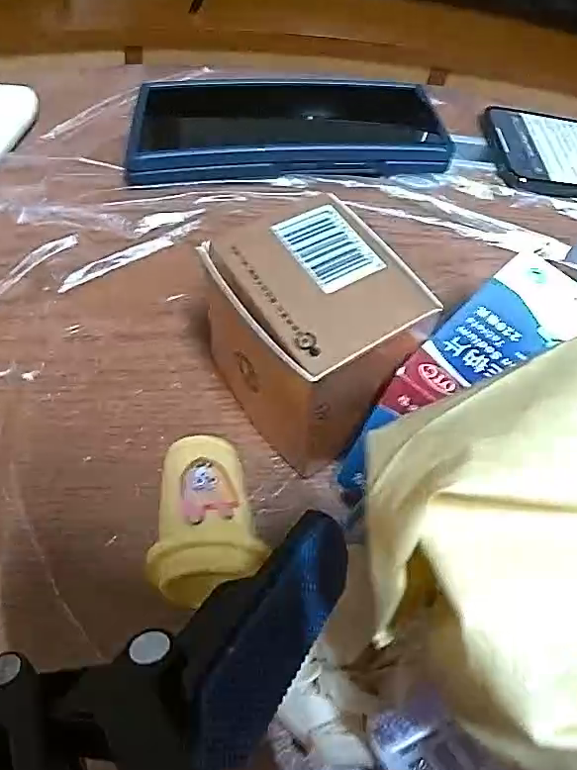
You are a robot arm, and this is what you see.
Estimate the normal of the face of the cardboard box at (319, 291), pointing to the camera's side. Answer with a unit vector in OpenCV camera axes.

x=0.07, y=-0.50, z=-0.86

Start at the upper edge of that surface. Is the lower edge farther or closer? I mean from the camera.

closer

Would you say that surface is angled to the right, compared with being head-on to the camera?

yes

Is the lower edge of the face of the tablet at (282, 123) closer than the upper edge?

yes

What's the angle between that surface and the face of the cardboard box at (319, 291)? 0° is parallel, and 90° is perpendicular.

3°

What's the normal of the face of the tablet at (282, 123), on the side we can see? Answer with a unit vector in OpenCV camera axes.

x=0.04, y=-0.55, z=-0.84

